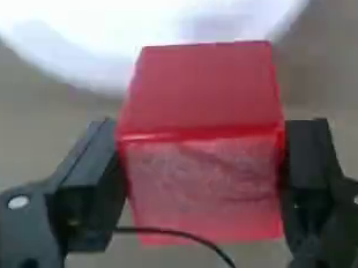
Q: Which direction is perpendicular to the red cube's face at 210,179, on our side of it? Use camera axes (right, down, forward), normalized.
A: x=-0.11, y=0.62, z=-0.78
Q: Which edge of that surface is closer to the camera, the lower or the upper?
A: Upper.
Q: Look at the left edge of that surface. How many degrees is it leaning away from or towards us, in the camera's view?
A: 4 deg away.
